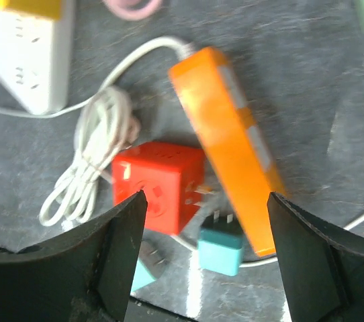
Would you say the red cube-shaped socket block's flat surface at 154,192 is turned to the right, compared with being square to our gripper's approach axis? No.
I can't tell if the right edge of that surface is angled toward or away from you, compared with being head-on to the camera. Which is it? Toward.
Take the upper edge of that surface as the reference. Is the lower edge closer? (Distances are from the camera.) No.
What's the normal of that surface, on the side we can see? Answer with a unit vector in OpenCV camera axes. (-0.42, 0.27, -0.87)
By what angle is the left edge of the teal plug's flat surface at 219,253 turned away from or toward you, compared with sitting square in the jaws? Away by 19°.
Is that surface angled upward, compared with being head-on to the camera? No.
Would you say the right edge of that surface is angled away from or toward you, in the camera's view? Toward.
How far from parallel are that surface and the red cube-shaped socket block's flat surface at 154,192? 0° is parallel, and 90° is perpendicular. 3°.
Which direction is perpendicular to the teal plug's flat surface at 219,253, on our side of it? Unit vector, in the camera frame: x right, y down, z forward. (-0.41, 0.31, -0.86)
